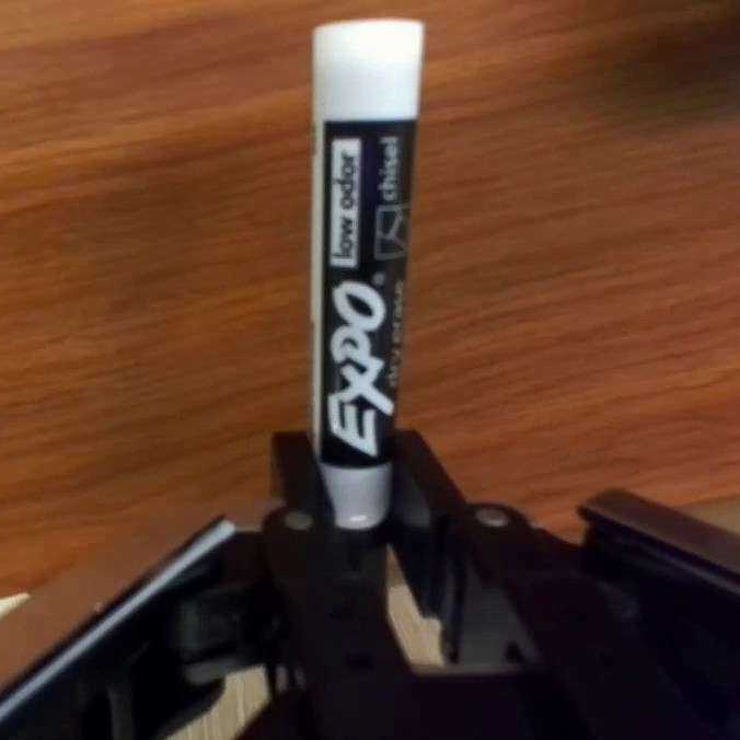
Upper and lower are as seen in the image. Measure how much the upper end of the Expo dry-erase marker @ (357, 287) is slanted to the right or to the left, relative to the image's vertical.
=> right by 2 degrees
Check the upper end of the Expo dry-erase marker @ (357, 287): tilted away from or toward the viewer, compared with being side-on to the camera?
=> toward
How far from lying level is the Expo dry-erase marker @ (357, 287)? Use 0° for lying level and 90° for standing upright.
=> 4 degrees
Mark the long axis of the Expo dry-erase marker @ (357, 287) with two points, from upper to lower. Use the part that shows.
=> (367, 20) and (349, 531)
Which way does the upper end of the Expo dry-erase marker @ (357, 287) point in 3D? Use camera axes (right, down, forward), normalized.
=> [0.04, -0.92, -0.39]
